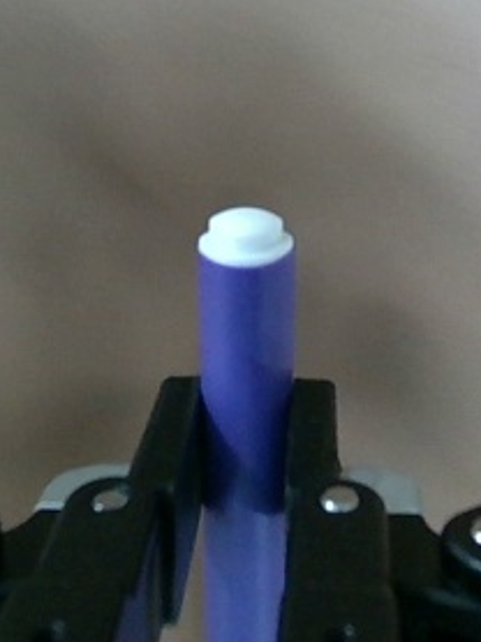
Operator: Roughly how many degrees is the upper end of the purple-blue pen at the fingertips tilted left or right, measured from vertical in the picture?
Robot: 0°
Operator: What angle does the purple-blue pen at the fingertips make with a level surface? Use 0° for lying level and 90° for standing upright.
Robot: 3°
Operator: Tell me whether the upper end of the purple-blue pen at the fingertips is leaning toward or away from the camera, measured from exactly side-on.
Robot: toward
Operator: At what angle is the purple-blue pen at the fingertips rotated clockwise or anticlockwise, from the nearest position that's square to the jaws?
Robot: 2° clockwise
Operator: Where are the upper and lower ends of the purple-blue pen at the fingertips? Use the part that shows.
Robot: 247,208 and 248,641
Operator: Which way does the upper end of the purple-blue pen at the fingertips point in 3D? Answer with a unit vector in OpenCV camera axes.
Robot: [-0.01, -0.90, -0.44]
